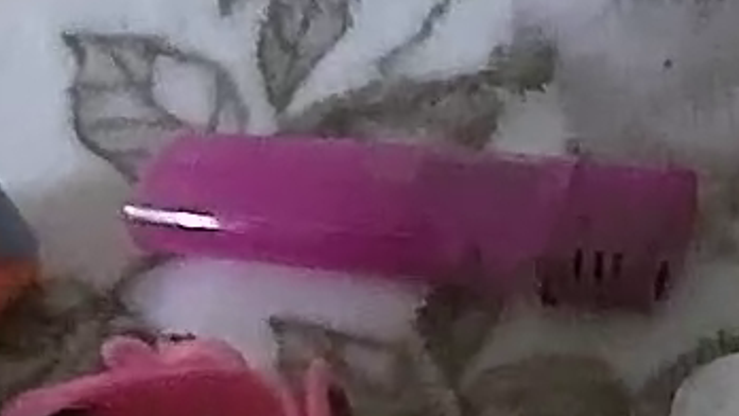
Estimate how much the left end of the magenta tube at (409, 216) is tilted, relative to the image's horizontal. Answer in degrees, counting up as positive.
7

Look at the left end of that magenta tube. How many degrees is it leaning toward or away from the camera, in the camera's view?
30 degrees away from the camera.

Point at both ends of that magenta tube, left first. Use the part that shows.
(126, 186) and (693, 251)

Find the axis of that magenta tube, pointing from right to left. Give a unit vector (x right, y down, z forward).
x=-0.86, y=-0.10, z=0.50

